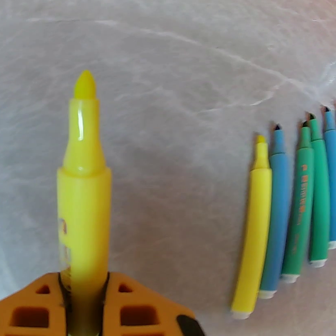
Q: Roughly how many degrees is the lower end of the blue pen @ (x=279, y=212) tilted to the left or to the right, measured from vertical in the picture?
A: to the left by 3°
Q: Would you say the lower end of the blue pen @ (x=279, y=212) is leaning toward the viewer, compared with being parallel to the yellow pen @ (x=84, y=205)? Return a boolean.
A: true
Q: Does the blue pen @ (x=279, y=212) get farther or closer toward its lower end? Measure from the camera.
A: closer
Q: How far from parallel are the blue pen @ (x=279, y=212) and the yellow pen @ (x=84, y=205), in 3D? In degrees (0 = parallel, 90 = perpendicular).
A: 25°
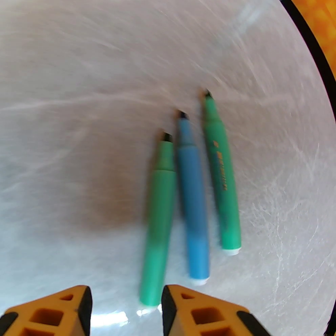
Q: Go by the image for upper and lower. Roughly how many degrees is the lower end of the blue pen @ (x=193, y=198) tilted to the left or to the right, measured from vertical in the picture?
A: to the right by 7°
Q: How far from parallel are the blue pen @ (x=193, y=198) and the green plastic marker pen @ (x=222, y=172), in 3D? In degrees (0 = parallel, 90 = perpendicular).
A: 2°
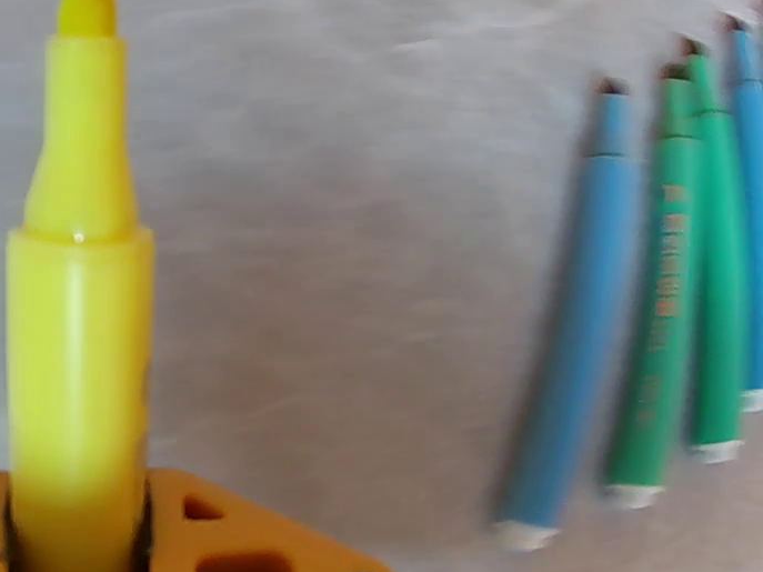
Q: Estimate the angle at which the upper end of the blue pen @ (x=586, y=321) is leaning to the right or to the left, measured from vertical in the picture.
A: to the right by 12°
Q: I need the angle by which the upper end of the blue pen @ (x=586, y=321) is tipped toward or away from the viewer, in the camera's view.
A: away from the viewer by 13°
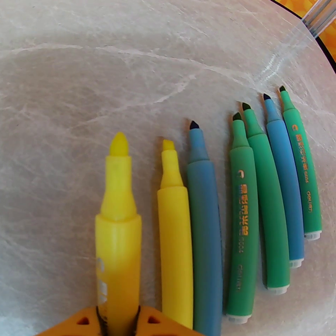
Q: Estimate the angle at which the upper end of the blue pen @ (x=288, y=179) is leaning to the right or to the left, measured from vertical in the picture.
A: to the left by 10°
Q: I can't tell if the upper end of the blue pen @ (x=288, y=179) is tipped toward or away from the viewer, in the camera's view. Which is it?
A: away from the viewer
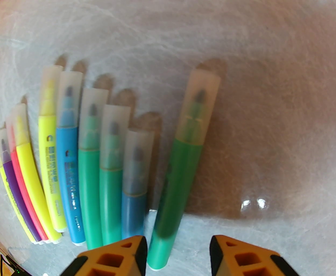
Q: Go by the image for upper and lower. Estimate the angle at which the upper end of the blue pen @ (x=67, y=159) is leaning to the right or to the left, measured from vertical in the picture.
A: to the left by 2°
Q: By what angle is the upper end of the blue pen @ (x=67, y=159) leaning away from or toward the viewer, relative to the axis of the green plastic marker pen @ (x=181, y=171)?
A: away from the viewer by 4°
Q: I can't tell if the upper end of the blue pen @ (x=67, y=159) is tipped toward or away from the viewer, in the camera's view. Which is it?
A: toward the viewer
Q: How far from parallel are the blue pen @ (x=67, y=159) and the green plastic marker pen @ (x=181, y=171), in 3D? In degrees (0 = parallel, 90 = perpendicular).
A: 9°
